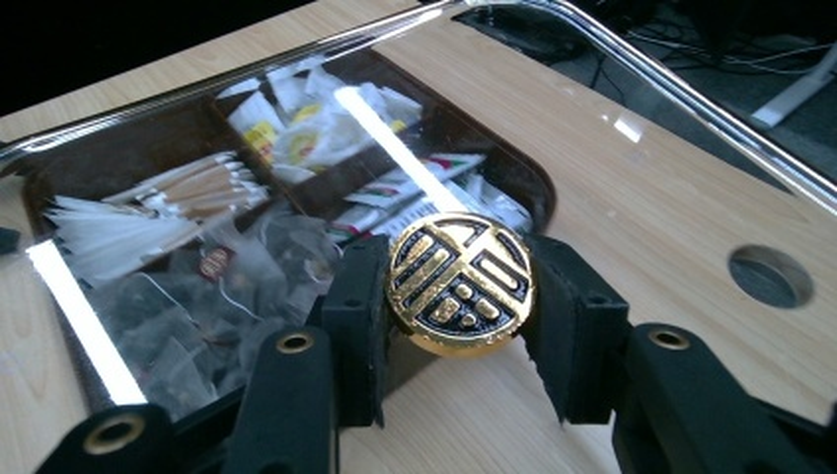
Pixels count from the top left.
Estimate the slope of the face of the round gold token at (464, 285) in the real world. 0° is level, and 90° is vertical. 7°
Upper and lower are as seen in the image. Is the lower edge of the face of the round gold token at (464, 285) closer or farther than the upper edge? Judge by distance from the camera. closer
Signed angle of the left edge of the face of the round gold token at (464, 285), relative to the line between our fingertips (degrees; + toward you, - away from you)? -3
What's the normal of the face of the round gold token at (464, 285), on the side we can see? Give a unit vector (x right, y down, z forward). [-0.05, -0.51, -0.86]
